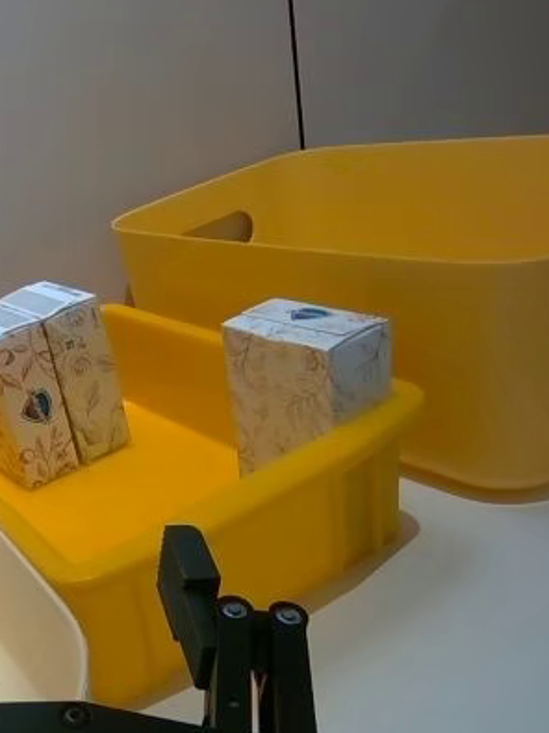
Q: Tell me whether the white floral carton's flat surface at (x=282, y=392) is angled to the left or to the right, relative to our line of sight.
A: left
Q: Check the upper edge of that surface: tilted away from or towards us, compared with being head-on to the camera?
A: towards
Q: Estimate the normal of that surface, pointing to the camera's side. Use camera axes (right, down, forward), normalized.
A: (-0.69, 0.37, -0.63)
